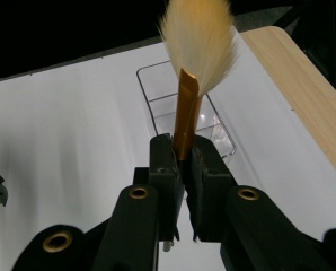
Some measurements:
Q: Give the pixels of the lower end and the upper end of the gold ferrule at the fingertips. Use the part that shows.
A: [181, 161] and [193, 70]
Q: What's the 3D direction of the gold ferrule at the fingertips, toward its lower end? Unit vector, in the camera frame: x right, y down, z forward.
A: x=-0.08, y=0.85, z=0.52
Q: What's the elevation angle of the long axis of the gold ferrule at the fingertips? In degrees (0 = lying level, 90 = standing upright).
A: 60 degrees
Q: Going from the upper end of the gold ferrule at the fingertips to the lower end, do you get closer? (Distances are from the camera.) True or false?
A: False
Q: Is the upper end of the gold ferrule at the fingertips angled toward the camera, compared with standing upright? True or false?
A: False
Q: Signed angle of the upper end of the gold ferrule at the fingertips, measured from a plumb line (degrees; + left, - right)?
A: -3
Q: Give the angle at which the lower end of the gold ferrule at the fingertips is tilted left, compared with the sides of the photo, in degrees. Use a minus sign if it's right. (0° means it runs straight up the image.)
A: 8
